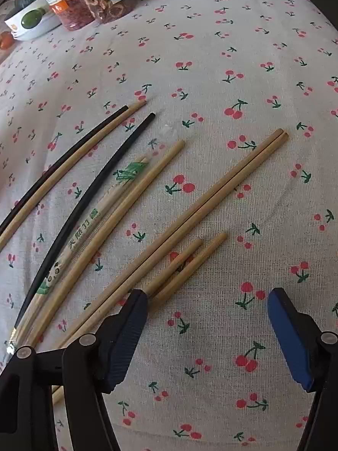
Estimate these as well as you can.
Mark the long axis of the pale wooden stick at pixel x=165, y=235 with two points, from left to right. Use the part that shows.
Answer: x=55, y=347 and x=282, y=129
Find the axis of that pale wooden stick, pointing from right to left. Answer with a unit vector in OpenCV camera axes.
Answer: (-0.73, 0.69, 0.04)
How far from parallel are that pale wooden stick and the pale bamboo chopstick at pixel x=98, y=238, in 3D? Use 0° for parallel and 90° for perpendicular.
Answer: 6 deg
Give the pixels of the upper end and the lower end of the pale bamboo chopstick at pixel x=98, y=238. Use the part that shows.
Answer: x=184, y=140 and x=29, y=346
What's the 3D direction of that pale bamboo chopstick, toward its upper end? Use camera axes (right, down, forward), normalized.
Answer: (0.65, -0.76, -0.02)
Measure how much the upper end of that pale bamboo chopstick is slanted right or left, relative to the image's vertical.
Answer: 37 deg right
